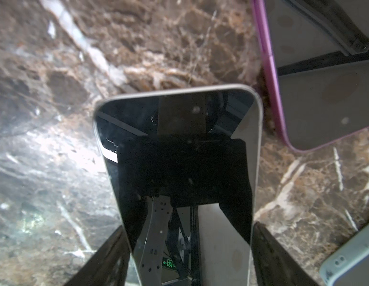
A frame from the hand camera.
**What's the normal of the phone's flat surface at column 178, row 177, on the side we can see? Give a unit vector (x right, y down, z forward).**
(0.02, 0.32, -0.95)

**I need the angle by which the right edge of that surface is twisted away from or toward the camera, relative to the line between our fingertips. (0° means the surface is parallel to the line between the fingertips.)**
3 degrees away from the camera.

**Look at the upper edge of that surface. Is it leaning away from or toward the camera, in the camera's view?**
Toward the camera.

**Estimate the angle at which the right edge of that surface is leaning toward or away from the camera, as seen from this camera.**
0 degrees.

